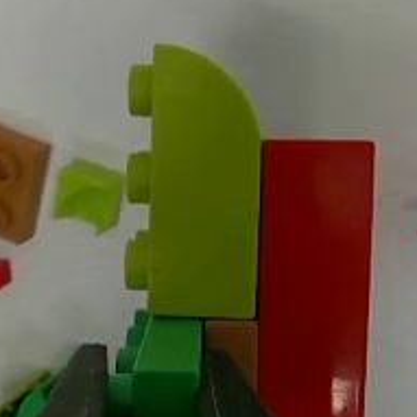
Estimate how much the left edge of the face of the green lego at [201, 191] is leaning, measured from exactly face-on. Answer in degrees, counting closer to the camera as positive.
-1
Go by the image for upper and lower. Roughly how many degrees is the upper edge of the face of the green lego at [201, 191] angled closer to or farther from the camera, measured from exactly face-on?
2 degrees closer to the camera
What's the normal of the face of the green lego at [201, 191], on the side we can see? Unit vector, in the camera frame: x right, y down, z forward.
x=-0.01, y=0.06, z=-1.00
